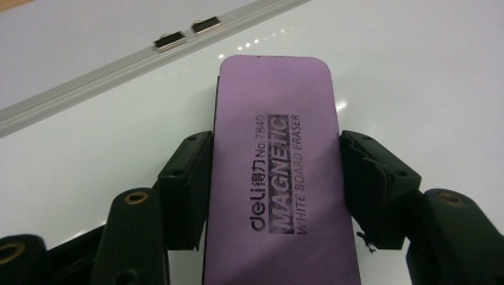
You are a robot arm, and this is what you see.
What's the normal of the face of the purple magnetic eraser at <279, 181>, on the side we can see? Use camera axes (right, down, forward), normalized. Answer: [0.03, -0.41, -0.91]
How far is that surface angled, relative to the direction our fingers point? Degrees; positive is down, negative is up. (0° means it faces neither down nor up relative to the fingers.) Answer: -42
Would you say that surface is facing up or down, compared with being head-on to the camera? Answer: up
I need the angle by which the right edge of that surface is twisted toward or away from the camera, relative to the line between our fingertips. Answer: away by 2°
